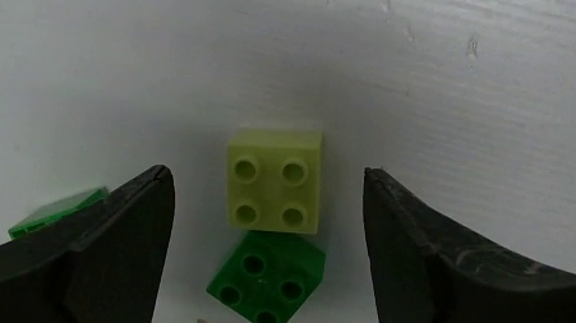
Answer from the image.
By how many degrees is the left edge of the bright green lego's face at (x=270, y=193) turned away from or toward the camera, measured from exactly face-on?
8 deg away
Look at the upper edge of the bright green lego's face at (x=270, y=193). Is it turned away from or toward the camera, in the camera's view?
toward
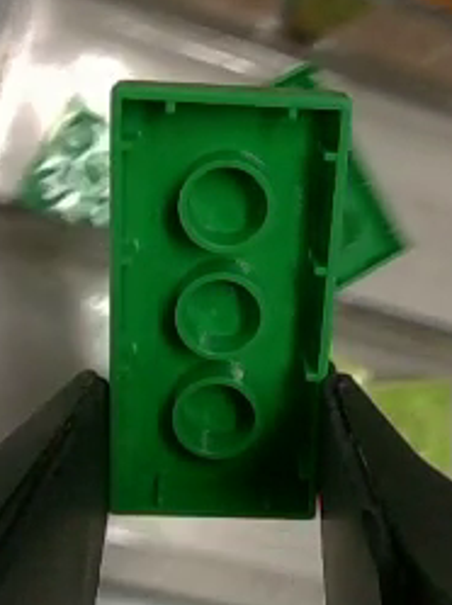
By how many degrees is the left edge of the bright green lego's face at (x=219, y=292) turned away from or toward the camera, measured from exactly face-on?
1 deg away
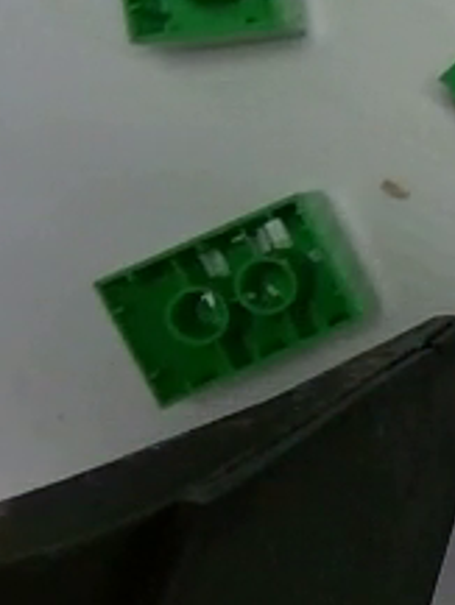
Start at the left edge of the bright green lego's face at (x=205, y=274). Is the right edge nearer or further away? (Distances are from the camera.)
nearer
